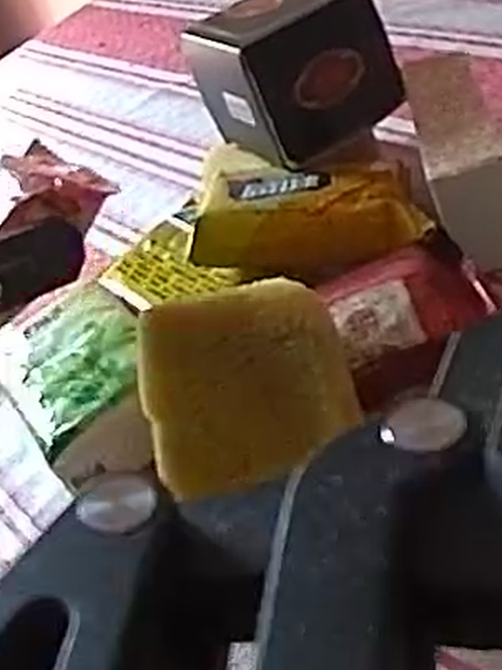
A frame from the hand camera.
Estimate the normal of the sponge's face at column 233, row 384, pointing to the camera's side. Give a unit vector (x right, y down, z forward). x=-0.45, y=-0.35, z=-0.82
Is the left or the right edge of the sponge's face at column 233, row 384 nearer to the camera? the right edge
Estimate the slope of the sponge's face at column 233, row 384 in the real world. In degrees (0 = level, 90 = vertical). 25°
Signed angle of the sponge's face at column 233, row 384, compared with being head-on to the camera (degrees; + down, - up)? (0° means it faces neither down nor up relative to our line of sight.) -20
